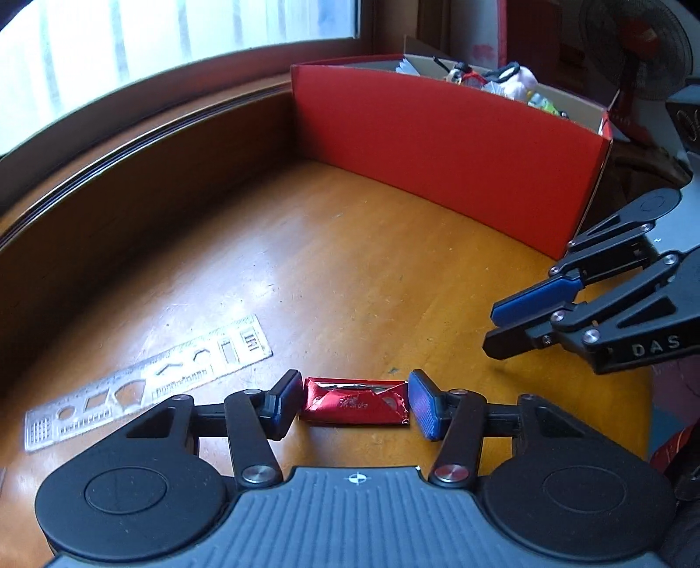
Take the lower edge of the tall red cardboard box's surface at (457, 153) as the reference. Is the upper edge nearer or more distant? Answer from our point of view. nearer
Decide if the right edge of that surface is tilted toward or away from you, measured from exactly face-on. toward me
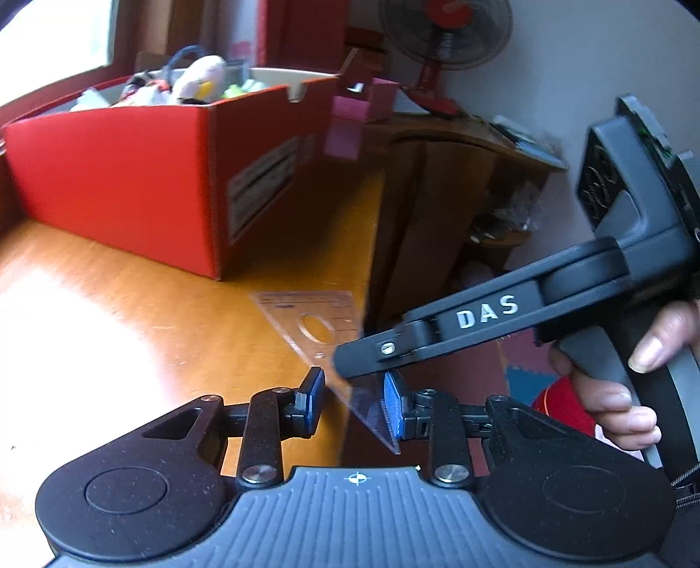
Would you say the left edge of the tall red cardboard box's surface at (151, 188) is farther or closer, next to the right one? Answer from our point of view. farther
